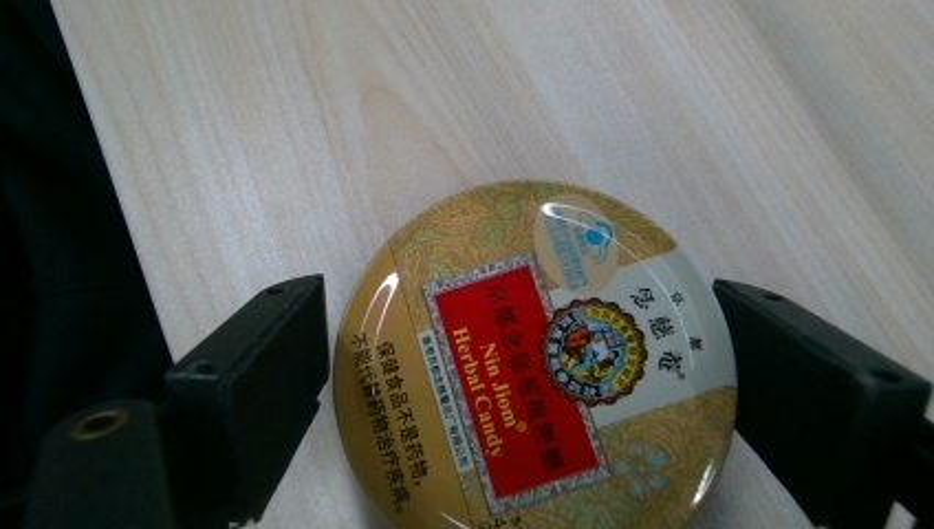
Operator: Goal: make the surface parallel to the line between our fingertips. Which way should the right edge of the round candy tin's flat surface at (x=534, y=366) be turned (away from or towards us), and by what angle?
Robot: Turn it 4° away from us
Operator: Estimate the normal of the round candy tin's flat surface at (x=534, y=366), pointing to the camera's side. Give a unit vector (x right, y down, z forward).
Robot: x=-0.05, y=-0.19, z=-0.98
